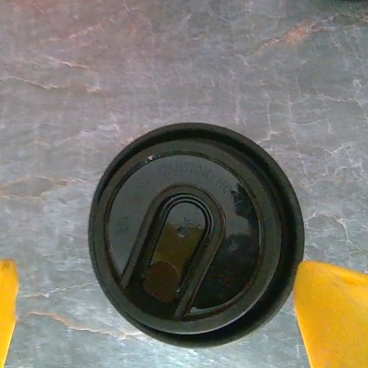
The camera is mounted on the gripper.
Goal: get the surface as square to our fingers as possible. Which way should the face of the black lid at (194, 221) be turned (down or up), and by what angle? Turn it 35 deg down
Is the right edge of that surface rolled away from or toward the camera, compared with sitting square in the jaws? Toward the camera
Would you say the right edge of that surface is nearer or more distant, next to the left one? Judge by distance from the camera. Nearer
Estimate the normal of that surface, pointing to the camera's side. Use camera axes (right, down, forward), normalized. (-0.23, -0.04, -0.97)
